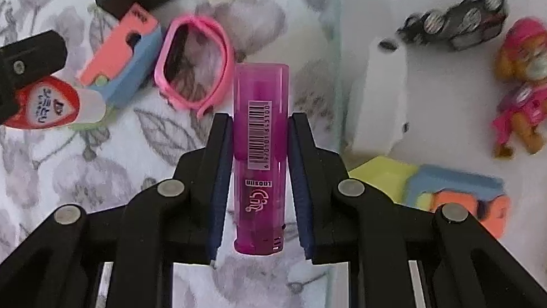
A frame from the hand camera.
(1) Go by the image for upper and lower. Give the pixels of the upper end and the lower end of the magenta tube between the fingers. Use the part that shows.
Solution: (x=261, y=63) and (x=258, y=256)
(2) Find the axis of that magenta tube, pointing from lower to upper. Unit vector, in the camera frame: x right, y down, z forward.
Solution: [0.01, -0.97, -0.25]
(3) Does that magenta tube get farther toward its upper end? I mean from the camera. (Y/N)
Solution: N
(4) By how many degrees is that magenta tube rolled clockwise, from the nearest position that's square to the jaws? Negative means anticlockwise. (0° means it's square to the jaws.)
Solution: 0
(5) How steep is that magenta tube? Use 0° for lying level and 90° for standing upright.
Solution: 17°
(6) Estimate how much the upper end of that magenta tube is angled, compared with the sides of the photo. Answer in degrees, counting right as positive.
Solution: 1
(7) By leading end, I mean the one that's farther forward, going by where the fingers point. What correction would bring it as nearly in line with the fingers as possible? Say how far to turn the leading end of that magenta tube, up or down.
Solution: turn it down by 69°
